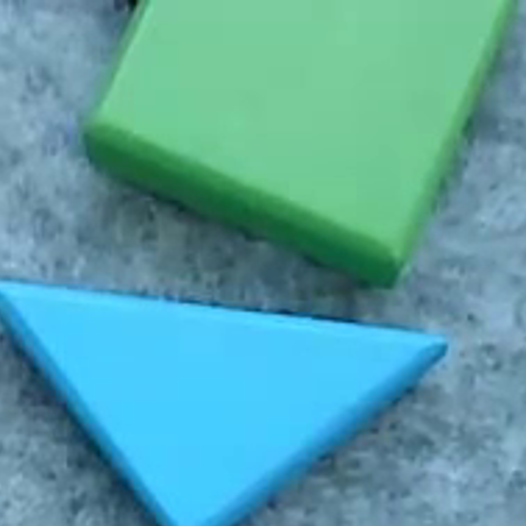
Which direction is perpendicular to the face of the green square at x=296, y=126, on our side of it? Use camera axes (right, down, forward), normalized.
[0.03, -0.35, -0.94]
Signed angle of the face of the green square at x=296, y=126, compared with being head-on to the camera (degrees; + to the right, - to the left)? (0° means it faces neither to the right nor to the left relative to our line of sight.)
3
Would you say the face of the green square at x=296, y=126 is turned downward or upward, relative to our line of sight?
up
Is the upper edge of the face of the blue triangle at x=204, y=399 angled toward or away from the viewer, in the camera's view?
away
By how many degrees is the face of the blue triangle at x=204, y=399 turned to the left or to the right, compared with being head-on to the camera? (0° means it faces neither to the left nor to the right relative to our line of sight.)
0 deg
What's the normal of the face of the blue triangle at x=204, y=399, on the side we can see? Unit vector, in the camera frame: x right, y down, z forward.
[0.05, -0.36, -0.93]
